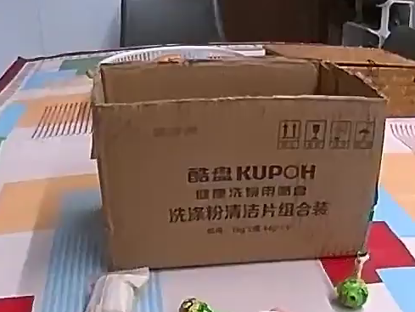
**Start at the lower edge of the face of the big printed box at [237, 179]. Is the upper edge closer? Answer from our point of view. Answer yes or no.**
yes

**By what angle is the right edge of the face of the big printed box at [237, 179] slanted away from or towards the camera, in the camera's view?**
away by 12 deg

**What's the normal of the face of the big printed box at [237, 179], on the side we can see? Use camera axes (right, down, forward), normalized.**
[0.14, 0.40, -0.90]

